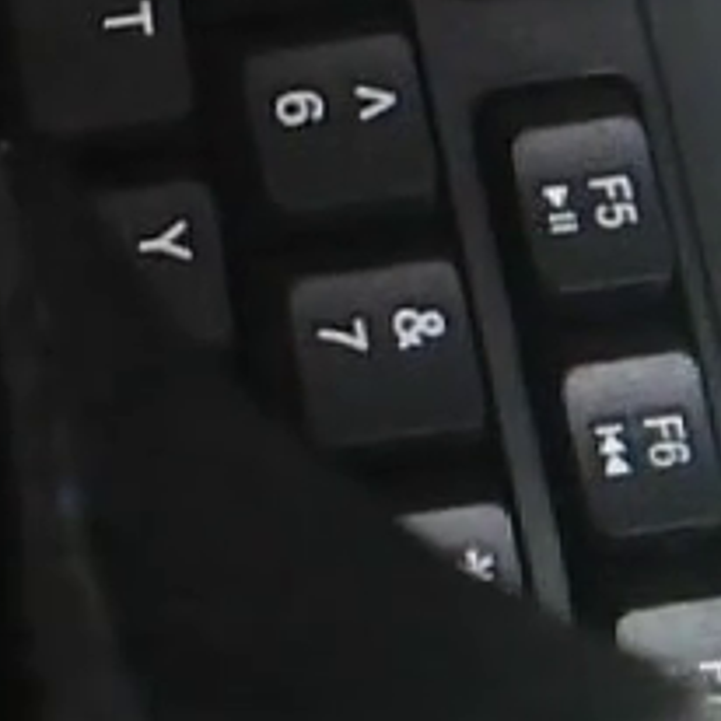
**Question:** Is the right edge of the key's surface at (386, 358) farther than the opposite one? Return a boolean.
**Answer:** True

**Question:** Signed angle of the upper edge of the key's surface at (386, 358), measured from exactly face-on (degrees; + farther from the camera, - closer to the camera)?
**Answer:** -3

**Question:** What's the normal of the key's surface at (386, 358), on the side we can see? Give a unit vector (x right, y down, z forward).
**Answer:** (0.19, 0.05, -0.98)

